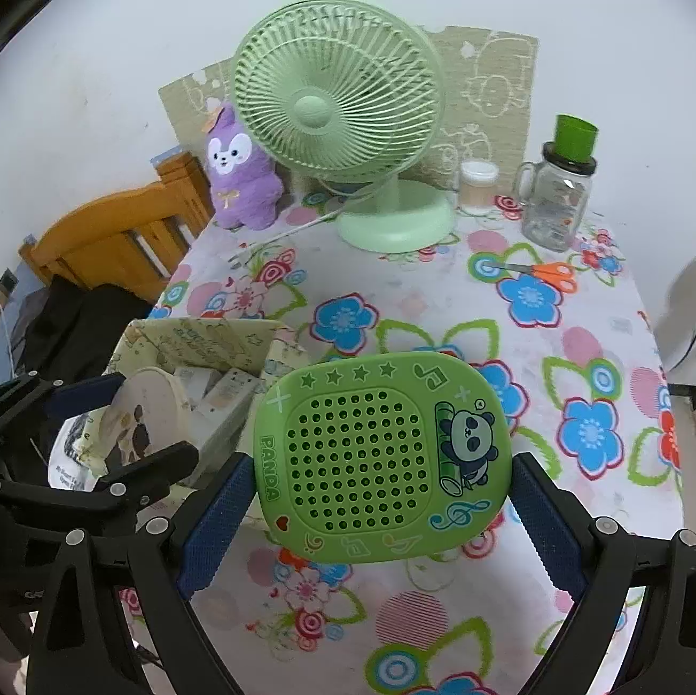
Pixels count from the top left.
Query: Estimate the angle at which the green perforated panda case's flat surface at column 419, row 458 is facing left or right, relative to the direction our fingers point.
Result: 3 deg left
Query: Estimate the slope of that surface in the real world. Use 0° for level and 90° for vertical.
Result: 15 deg
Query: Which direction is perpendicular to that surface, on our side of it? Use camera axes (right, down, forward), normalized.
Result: [-0.14, -0.30, -0.94]
